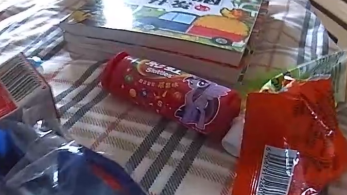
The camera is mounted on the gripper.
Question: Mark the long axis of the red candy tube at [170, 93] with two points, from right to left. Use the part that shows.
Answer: [236, 121] and [102, 68]

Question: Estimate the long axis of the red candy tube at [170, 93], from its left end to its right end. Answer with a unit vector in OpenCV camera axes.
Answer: [0.85, 0.33, -0.41]

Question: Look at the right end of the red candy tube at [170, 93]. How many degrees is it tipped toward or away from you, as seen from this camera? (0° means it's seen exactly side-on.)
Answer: 27 degrees toward me

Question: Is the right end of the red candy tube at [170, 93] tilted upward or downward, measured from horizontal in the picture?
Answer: downward

